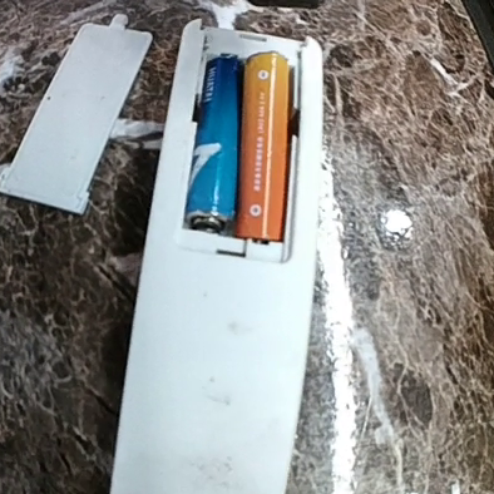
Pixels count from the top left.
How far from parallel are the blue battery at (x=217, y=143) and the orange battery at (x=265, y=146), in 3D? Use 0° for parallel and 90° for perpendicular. 3°
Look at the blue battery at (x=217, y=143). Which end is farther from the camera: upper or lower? Upper
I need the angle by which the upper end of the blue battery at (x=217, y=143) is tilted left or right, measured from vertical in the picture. 4° right
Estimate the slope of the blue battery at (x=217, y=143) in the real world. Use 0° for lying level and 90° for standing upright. 0°
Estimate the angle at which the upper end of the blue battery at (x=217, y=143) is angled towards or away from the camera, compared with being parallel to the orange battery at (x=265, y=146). 3° away
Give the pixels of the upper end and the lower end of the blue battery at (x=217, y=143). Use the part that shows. (x=224, y=54) and (x=210, y=231)
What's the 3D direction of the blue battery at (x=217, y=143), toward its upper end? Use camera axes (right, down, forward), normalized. [0.07, -0.97, 0.25]
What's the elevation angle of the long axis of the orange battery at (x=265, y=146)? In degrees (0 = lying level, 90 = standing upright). 3°
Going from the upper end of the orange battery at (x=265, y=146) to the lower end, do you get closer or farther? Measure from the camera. Closer
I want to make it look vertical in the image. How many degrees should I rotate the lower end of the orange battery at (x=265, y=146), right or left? Turn it 3° right
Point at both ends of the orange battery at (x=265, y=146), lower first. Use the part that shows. (x=259, y=240) and (x=268, y=52)
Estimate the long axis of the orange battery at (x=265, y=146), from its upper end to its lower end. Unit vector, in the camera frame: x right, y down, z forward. [-0.08, 0.98, -0.20]
